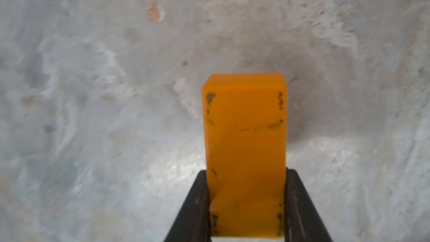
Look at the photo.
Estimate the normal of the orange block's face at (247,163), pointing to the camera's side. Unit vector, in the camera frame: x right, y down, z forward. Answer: (-0.19, 0.42, -0.89)
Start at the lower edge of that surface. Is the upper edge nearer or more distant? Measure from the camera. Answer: Nearer
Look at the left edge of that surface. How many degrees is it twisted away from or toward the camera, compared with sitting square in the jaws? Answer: Away by 4°
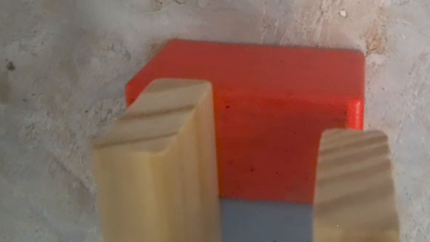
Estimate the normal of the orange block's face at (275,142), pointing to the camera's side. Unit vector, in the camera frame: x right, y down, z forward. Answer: (-0.26, 0.50, -0.83)
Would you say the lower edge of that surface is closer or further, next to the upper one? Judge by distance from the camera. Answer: Further
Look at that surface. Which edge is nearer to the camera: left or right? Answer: Right
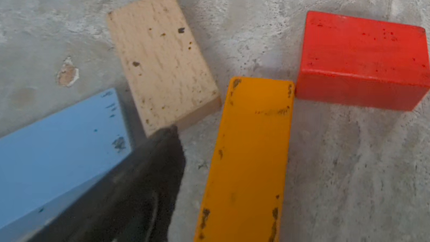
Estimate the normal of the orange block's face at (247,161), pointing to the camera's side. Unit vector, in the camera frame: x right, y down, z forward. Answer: (-0.12, -0.33, -0.94)
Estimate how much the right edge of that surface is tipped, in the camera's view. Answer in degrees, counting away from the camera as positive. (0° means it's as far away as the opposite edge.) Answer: -3
